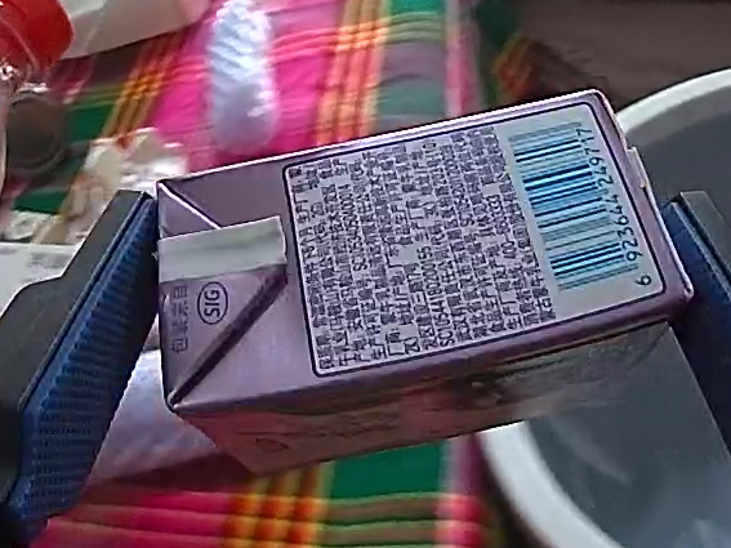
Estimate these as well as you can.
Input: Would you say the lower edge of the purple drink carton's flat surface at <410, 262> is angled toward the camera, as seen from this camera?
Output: yes
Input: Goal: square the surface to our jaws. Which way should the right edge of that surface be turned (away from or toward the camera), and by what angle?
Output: turn it away from the camera by 5°
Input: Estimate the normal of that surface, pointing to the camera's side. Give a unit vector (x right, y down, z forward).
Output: x=-0.12, y=-0.34, z=-0.93
